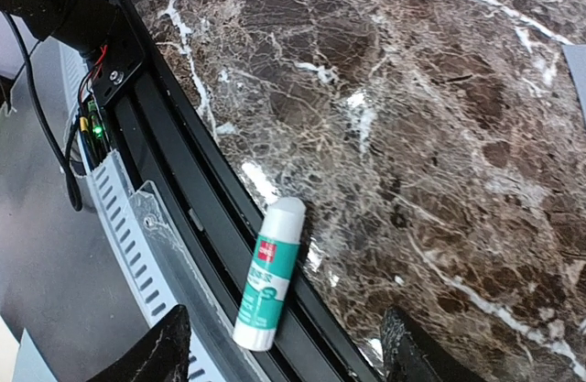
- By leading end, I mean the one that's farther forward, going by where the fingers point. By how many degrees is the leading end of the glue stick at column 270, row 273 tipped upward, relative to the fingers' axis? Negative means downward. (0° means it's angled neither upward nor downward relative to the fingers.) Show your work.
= Ends: upper column 291, row 196; lower column 249, row 349
Axis, lower to upper (right, down, forward): [0.25, -0.97, 0.03]
Fingers: [-0.02, -0.51, 0.86]
Result: 58
